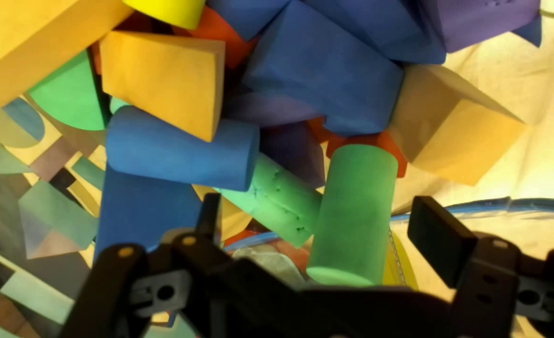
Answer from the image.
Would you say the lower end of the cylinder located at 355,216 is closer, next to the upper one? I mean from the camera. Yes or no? yes
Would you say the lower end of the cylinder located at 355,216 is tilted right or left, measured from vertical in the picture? left
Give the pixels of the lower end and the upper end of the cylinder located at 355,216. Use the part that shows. 342,289 and 368,145
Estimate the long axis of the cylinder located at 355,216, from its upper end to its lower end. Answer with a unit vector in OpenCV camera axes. x=-0.27, y=0.84, z=-0.47
